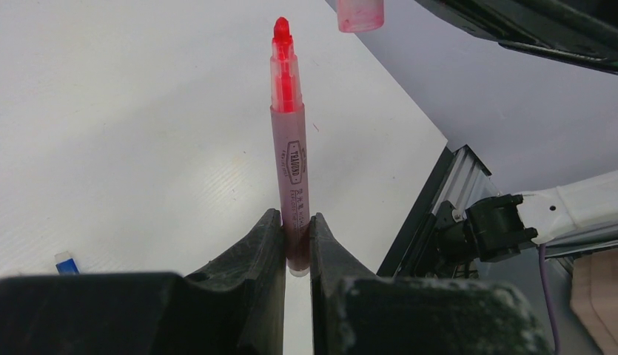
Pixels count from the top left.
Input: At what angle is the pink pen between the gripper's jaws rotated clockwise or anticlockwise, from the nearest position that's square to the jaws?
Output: 2 degrees anticlockwise
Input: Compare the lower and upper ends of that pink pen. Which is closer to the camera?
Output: upper
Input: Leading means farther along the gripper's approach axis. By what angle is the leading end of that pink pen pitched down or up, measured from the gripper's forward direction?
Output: 70 degrees up
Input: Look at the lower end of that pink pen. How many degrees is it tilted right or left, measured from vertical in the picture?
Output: 4 degrees right
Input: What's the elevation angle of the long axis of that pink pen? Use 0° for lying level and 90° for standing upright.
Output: 46 degrees
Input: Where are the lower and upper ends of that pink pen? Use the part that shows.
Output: 300,276 and 281,17
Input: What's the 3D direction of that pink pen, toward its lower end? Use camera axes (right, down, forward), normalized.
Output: x=0.04, y=0.86, z=0.50
